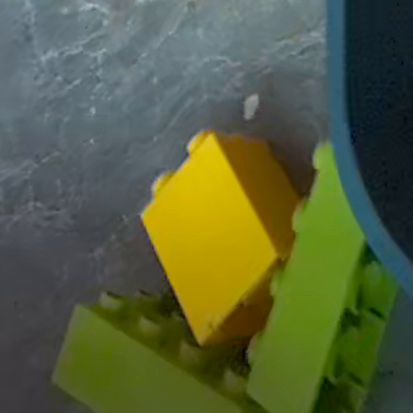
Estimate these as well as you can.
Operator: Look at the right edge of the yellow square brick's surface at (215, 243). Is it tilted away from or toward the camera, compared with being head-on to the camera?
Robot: Toward the camera.
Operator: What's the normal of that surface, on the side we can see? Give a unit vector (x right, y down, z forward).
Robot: [-0.57, -0.01, -0.82]
